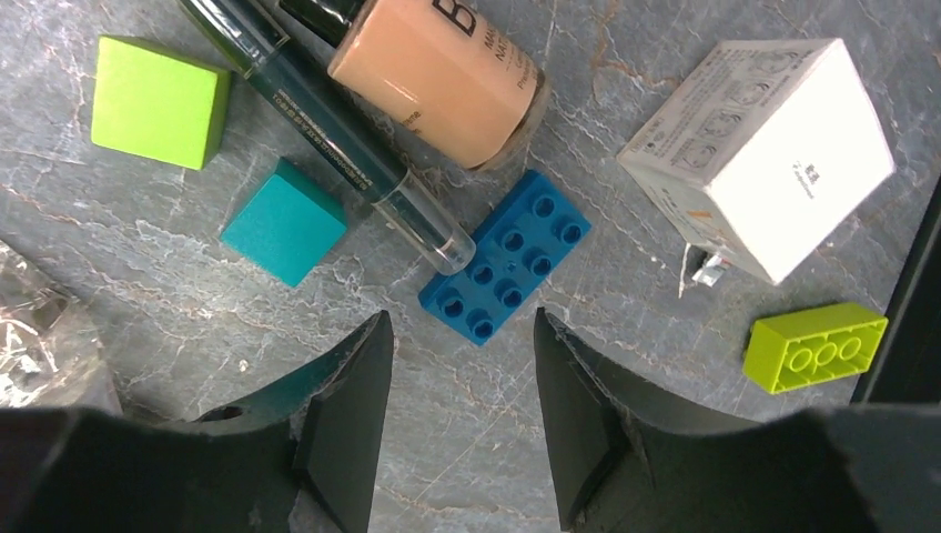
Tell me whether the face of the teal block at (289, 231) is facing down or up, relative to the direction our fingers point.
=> Up.
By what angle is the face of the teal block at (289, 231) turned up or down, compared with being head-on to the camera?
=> Down by 19 degrees.
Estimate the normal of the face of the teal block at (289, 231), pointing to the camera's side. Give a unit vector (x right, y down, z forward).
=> [0.28, 0.39, -0.88]
